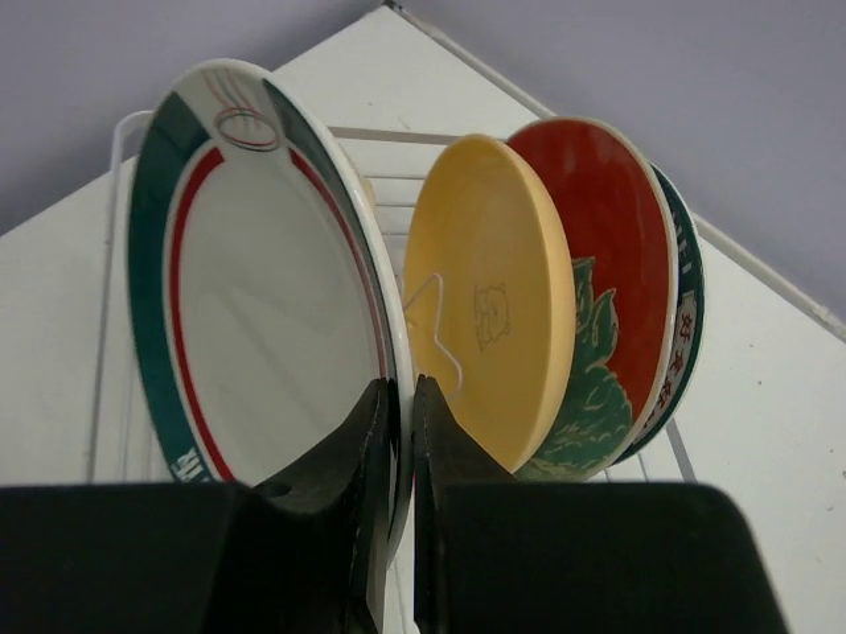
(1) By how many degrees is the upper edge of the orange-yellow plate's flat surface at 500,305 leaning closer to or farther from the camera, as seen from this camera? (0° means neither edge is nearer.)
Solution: Farther by 2 deg
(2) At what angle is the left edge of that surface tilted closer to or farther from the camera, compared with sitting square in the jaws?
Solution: Farther by 69 deg
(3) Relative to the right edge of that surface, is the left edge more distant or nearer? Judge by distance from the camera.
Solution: More distant
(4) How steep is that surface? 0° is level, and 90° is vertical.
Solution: 87 deg
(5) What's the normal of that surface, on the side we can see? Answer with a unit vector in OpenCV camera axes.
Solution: x=-0.94, y=0.00, z=-0.35
